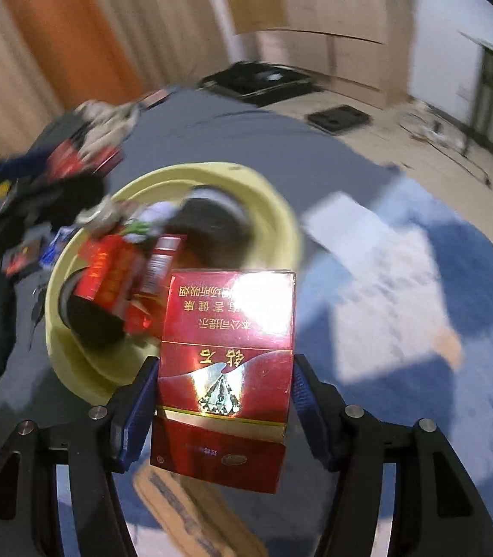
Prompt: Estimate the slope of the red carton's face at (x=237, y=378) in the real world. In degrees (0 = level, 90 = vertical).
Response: 13°

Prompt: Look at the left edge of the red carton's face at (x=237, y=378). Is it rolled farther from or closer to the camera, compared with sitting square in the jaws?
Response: Farther

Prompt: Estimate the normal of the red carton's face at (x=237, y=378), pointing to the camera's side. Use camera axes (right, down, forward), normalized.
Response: (-0.10, -0.32, -0.94)

